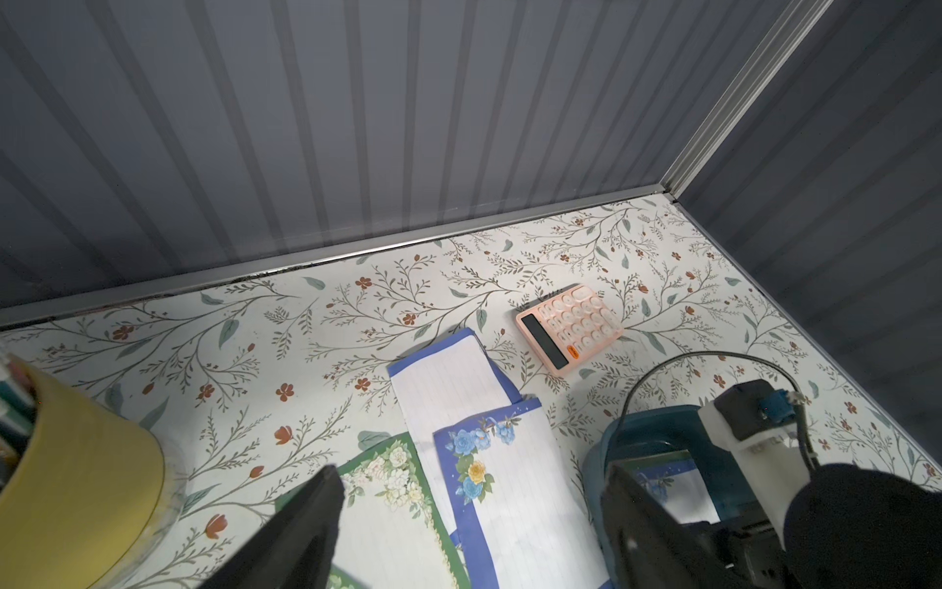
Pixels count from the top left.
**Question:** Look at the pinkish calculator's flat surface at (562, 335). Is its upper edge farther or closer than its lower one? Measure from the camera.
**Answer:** farther

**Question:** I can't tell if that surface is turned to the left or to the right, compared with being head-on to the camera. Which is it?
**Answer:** right

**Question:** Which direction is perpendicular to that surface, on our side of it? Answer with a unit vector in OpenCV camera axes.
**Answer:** (0.22, -0.59, -0.78)

